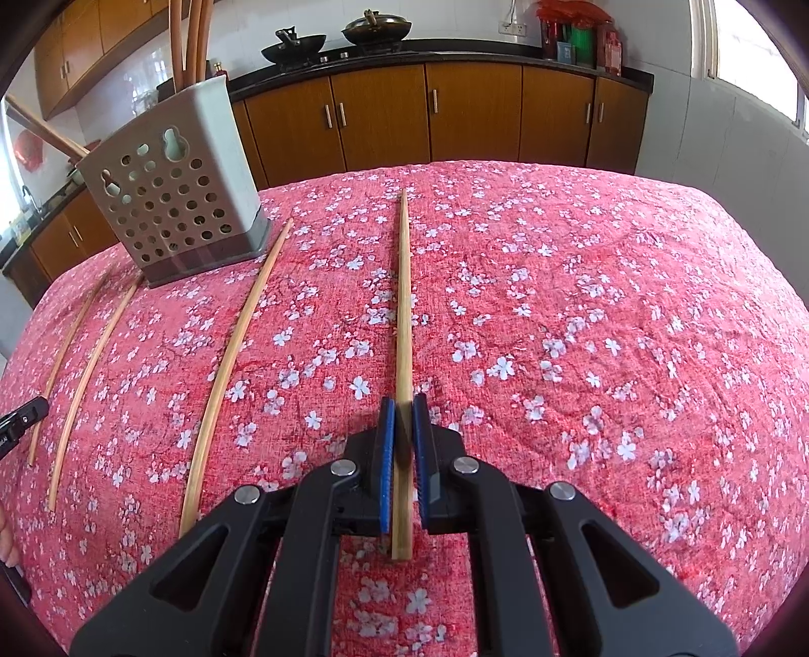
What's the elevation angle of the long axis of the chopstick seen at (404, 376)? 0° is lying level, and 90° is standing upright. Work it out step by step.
Ends: upper (405, 190); lower (402, 560)
Axis, lower to upper (right, down, forward): (0.01, -0.75, 0.66)
Up: (-0.08, -0.65, -0.76)
Result: 1°.
